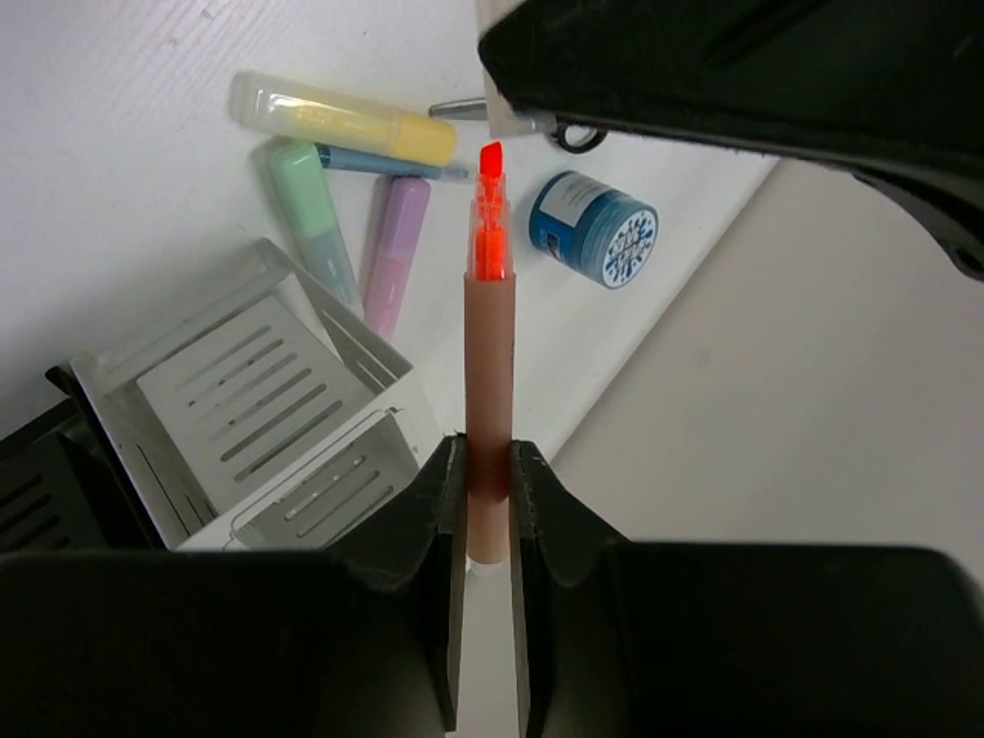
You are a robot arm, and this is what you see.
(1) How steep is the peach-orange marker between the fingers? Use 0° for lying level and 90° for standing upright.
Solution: 16°
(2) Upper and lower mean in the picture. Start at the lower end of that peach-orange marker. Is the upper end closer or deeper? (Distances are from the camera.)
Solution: closer
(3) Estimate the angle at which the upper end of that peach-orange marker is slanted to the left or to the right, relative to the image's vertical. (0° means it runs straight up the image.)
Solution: 0°
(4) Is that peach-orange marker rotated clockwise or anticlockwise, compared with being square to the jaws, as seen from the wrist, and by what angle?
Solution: clockwise by 1°
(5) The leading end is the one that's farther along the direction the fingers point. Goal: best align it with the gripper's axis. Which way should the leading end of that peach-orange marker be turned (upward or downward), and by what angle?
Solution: turn it down by 62°
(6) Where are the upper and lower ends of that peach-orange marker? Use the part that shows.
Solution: (491, 143) and (488, 563)
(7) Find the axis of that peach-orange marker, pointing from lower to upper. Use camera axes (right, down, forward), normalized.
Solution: (0.01, -0.93, -0.37)
